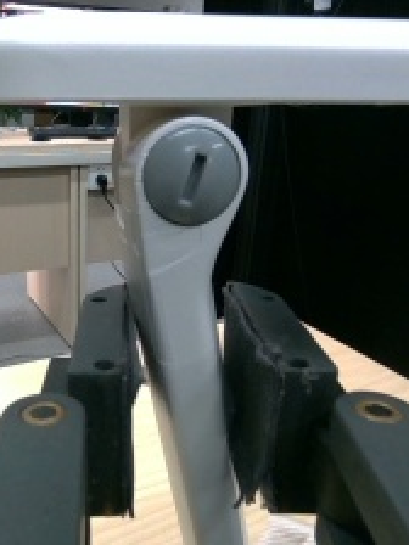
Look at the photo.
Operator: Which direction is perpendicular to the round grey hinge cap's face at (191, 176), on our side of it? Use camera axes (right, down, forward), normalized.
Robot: x=0.25, y=0.39, z=-0.89
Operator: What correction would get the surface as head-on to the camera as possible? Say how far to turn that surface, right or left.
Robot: turn it 14 degrees left
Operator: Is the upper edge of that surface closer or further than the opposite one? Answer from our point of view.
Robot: closer
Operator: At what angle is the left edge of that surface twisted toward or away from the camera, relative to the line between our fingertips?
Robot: 8 degrees toward the camera
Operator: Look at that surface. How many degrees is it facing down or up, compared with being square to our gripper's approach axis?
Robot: 8 degrees down
